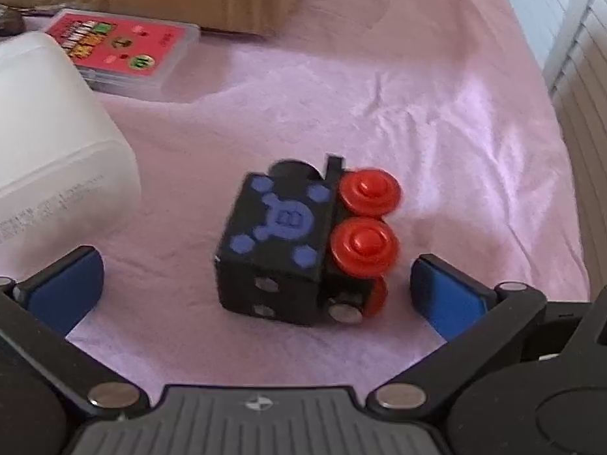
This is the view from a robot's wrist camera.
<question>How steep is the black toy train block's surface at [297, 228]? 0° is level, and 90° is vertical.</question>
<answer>1 degree</answer>
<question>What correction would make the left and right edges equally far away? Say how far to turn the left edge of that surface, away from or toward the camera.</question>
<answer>turn it away from the camera by 5 degrees</answer>
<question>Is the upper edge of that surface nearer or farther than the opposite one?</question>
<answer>farther</answer>
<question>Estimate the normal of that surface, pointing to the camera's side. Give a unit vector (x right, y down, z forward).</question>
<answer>x=0.08, y=-0.61, z=-0.79</answer>
